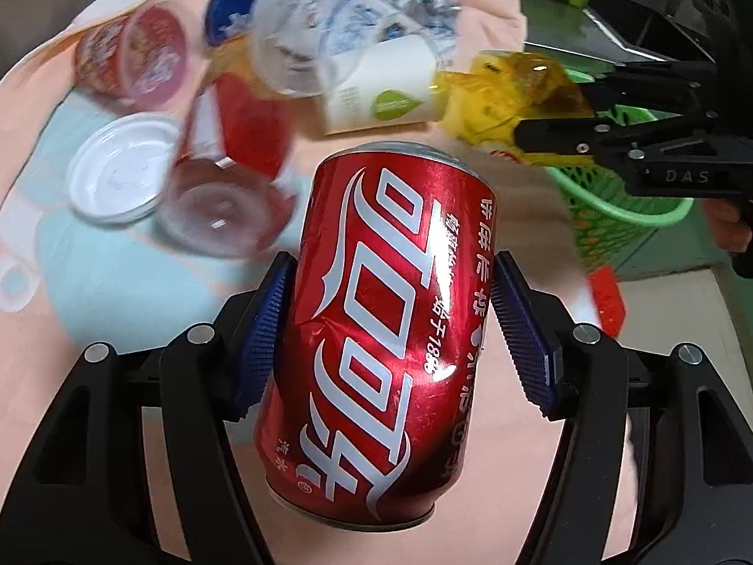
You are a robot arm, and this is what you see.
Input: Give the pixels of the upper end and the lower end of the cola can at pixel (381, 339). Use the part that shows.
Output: (419, 144) and (341, 526)
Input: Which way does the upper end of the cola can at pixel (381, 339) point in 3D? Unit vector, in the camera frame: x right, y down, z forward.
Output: (0.20, -0.95, 0.24)
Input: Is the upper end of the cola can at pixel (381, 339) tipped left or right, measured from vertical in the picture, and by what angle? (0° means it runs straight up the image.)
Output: 12 deg right
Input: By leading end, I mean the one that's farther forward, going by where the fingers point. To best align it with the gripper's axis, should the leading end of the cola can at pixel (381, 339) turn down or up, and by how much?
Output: turn it 42 deg down
